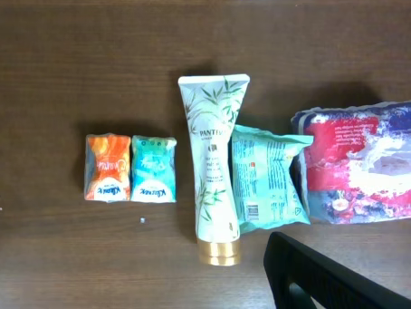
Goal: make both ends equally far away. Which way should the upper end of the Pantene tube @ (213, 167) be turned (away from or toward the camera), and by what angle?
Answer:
turn it away from the camera by 5 degrees
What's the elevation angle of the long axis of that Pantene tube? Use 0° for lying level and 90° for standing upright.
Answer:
3 degrees
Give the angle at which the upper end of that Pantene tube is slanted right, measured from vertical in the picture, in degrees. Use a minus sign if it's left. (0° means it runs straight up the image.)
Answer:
-3
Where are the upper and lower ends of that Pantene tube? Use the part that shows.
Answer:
(208, 74) and (218, 265)
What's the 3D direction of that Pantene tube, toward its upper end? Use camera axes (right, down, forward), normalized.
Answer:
(-0.05, -1.00, -0.03)
